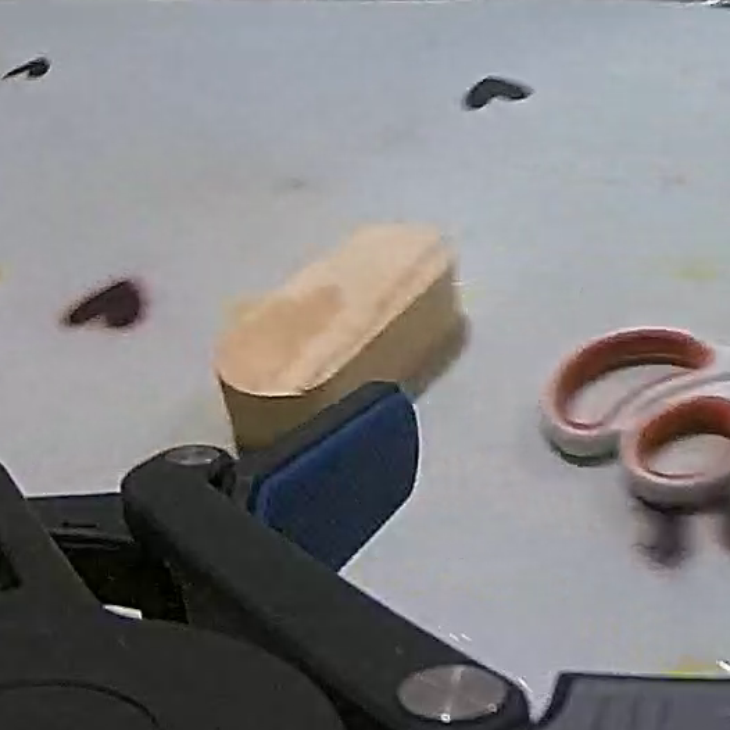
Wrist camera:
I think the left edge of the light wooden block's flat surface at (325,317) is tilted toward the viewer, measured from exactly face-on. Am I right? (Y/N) N
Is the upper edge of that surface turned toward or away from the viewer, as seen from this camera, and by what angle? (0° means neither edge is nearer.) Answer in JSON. {"direction": "away", "degrees": 52}
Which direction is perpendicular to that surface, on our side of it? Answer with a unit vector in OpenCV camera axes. x=-0.12, y=-0.75, z=-0.65
